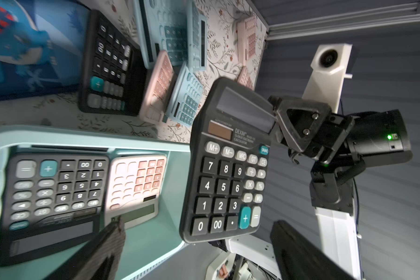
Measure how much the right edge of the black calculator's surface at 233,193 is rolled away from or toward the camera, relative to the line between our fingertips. 34° away
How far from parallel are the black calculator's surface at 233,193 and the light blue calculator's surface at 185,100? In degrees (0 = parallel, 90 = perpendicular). 33°
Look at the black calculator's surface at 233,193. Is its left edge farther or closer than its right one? Closer
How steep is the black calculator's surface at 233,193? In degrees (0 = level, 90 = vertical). 18°
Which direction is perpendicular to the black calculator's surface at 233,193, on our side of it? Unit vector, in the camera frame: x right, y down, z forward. x=0.64, y=0.05, z=-0.77
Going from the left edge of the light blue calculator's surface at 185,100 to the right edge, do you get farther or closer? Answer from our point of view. Farther
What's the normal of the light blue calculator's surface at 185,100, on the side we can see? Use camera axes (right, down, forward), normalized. x=0.88, y=0.33, z=-0.34
